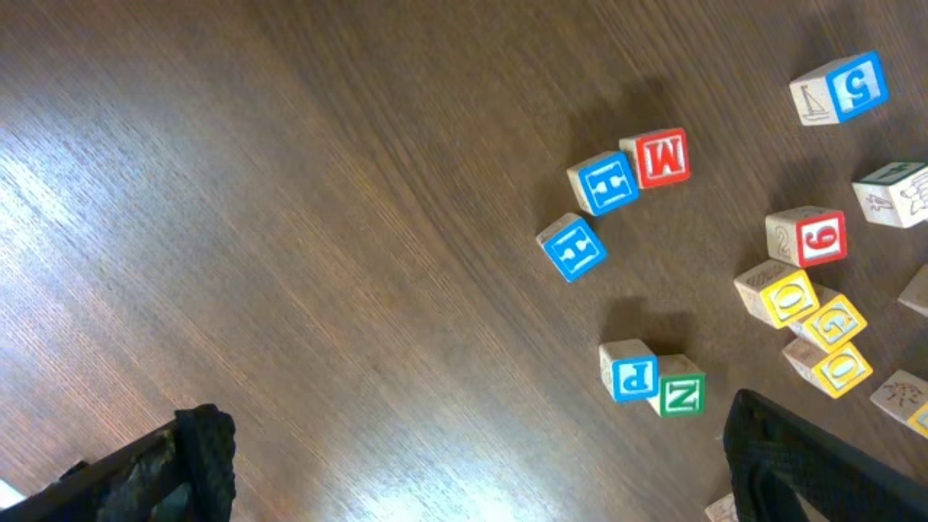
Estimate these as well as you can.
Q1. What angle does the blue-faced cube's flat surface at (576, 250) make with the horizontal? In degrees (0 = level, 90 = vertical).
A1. 1 degree

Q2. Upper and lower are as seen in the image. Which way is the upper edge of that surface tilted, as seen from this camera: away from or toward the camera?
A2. toward

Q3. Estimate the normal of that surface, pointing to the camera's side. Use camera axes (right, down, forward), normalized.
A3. (0.01, 0.22, -0.98)

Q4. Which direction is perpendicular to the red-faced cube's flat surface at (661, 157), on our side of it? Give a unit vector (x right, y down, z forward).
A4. (0.01, 0.23, -0.97)

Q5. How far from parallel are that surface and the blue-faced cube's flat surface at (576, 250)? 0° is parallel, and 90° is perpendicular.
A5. 1 degree

